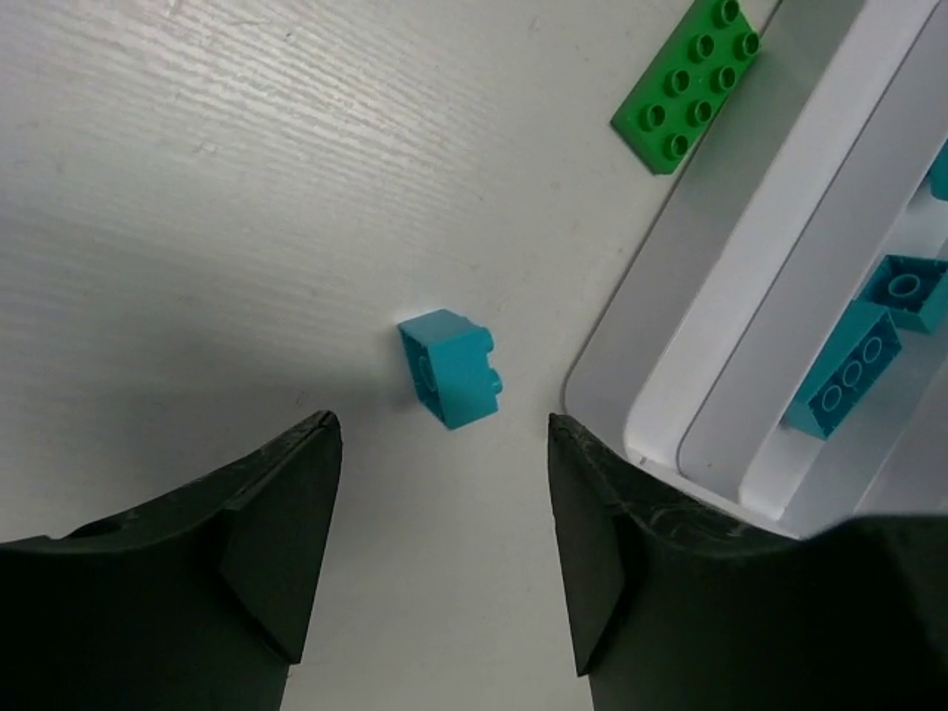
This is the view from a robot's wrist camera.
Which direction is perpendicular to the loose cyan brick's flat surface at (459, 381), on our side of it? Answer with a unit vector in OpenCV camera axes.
(0.40, 0.23, -0.89)

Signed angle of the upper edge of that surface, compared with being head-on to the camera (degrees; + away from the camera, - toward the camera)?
-17

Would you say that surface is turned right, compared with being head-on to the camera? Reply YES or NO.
YES

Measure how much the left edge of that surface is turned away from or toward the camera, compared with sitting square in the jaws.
23 degrees toward.

